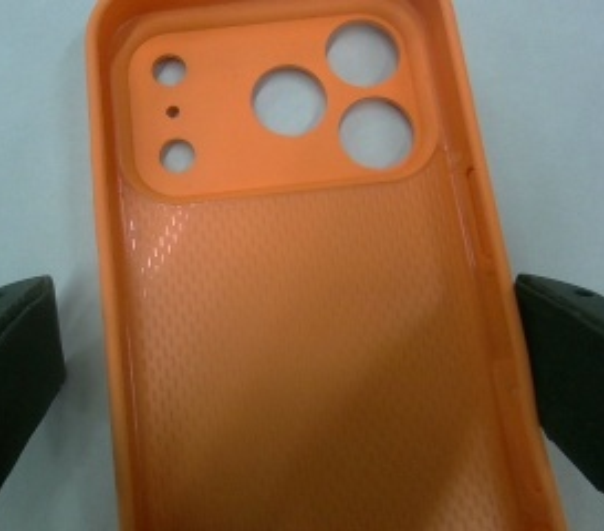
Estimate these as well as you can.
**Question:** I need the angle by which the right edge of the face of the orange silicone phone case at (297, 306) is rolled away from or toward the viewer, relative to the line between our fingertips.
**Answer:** 0°

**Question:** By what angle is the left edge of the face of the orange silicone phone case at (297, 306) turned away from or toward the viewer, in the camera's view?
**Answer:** 8° toward the viewer

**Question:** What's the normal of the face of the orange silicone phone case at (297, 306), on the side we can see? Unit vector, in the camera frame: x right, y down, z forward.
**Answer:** (0.14, -0.17, -0.98)

